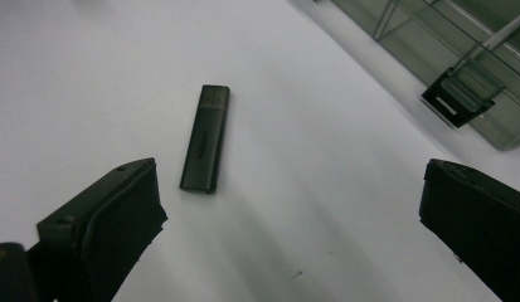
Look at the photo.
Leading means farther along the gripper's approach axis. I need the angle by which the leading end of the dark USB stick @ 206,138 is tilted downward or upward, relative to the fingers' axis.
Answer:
upward by 51°
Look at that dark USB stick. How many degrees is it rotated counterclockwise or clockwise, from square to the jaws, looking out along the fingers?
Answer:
clockwise by 8°
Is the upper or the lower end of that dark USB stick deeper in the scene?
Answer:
the upper end
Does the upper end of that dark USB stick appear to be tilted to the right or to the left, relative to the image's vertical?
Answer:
to the right
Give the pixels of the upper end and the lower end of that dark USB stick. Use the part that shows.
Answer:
217,85 and 196,192
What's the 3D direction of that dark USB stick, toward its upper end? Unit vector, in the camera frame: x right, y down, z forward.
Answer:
x=0.11, y=-0.93, z=0.36
